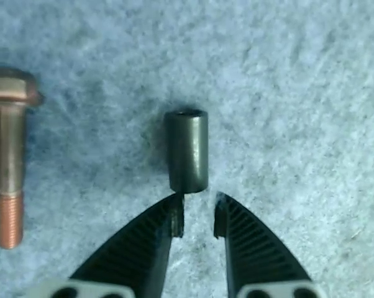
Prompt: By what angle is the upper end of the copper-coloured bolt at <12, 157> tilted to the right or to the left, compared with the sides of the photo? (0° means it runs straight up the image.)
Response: Right by 2 deg.

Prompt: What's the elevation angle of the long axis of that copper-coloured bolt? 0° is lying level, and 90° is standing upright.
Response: 7 deg.

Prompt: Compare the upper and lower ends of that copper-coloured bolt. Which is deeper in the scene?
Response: Lower.

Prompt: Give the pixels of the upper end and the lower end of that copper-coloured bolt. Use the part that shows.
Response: <17, 69> and <9, 248>

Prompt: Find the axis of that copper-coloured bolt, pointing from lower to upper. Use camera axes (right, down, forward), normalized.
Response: [0.27, -0.88, -0.40]

